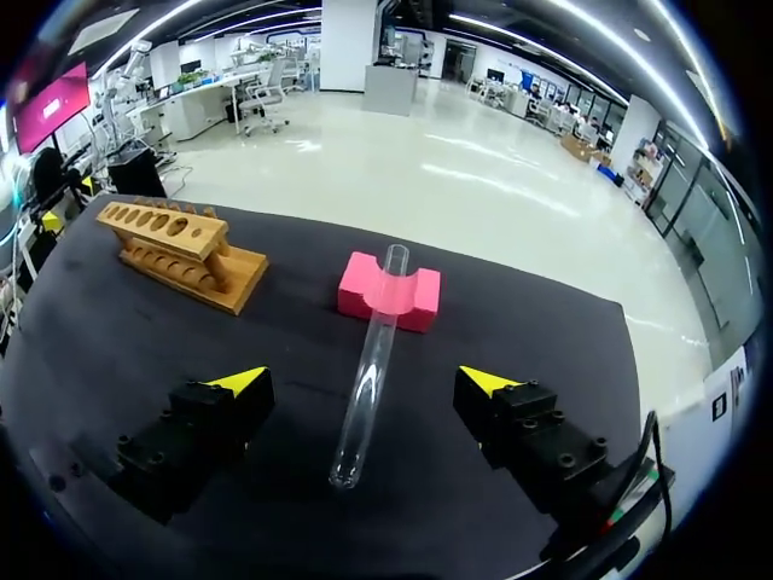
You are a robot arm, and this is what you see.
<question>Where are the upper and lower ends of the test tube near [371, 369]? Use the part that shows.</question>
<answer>[396, 244] and [343, 490]</answer>
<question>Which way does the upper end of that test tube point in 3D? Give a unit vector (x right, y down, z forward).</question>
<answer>[0.18, -0.89, 0.42]</answer>
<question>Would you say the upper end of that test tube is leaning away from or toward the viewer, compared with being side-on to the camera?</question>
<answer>Away.</answer>
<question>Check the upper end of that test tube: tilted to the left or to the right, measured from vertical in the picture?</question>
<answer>Right.</answer>
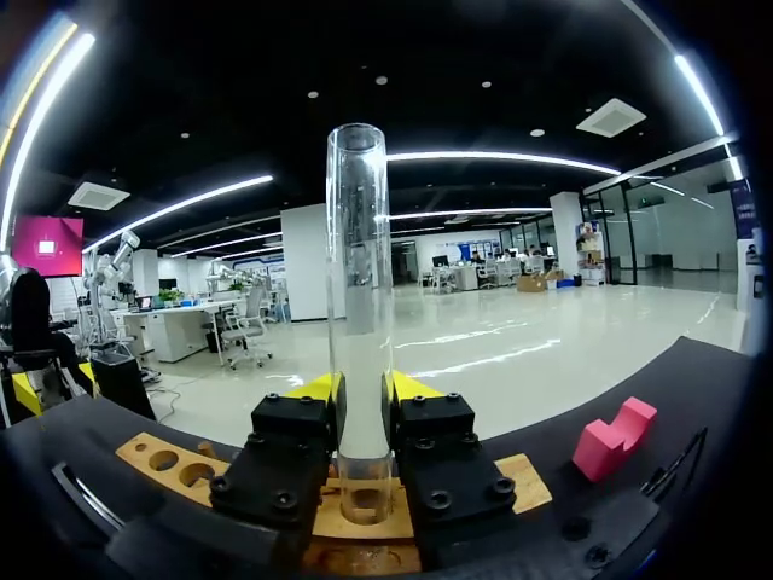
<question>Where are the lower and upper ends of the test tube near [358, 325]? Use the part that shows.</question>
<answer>[366, 524] and [356, 123]</answer>
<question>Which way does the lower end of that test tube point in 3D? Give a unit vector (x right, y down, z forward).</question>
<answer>[0.03, 1.00, -0.06]</answer>
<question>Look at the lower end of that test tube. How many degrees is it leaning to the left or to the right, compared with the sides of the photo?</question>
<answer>1 deg right.</answer>
